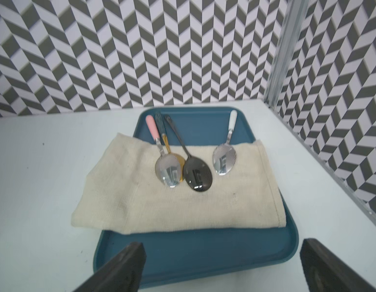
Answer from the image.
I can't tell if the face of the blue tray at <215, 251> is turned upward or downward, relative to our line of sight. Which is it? Upward.
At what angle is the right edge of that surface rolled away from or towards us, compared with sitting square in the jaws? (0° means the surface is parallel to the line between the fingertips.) 5° away from us.
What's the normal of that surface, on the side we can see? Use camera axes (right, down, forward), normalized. [0.02, -0.80, -0.60]
